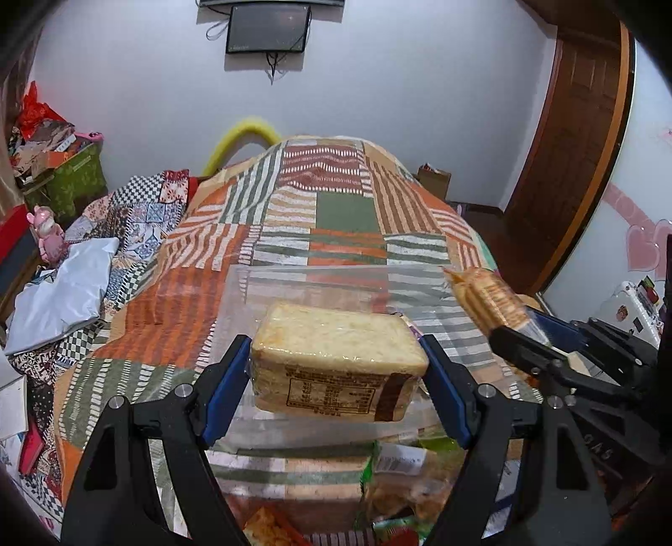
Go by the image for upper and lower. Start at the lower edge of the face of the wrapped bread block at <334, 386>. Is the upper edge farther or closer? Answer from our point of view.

closer

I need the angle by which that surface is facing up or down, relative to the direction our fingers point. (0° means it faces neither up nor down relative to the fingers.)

3 deg down

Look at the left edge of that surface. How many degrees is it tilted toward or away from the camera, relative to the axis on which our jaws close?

1 deg away

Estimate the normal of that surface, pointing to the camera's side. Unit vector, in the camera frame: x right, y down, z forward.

(-0.01, 0.32, -0.95)

